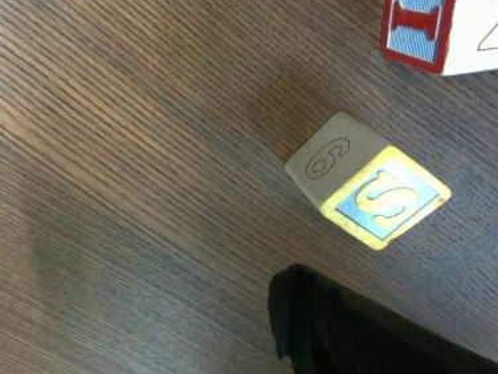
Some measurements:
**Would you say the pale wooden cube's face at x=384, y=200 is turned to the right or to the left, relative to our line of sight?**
right

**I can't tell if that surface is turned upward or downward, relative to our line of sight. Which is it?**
down

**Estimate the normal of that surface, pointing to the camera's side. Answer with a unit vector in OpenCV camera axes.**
[0.21, 0.51, -0.83]

